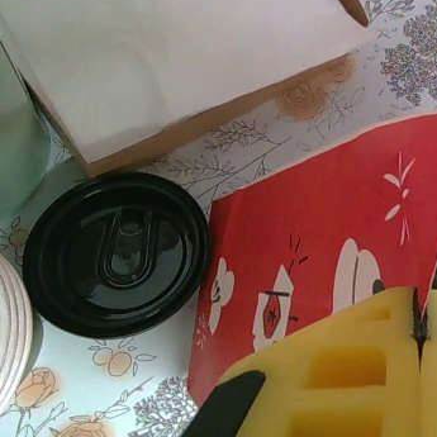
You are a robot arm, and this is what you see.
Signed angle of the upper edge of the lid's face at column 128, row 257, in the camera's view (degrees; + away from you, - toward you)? 3
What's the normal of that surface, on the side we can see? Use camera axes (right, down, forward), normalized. x=0.06, y=-0.11, z=-0.99
